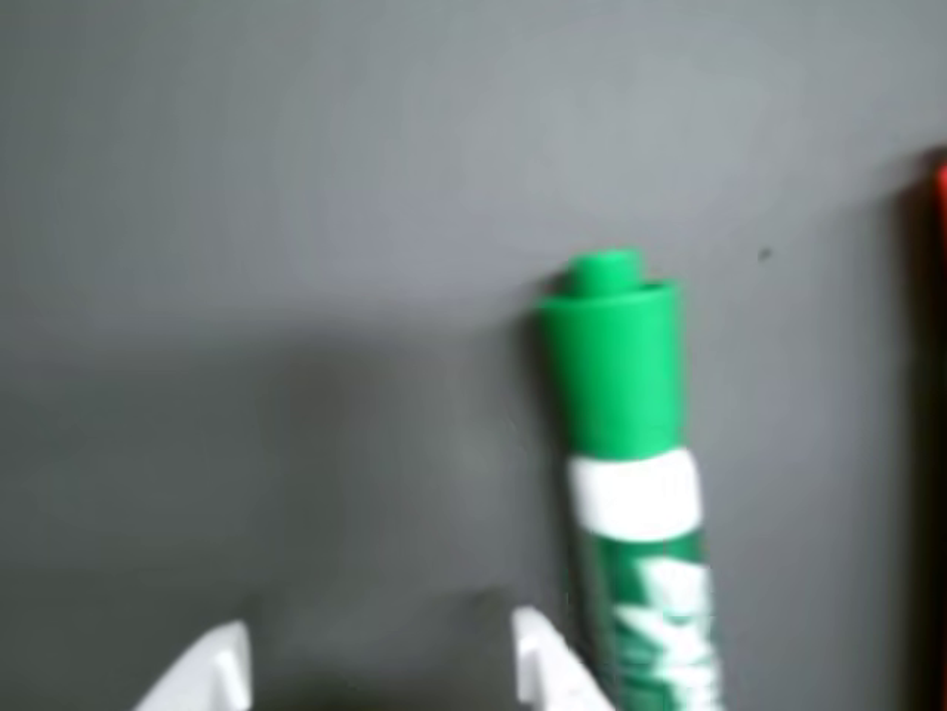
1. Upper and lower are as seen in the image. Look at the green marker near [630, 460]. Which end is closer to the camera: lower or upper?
upper
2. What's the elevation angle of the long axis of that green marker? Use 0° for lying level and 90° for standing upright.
0 deg
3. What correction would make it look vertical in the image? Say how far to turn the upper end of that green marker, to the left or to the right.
turn it right by 10 deg
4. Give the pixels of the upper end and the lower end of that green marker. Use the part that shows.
[594, 252] and [672, 710]
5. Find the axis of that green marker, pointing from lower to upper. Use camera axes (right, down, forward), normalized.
x=-0.21, y=-0.96, z=-0.17
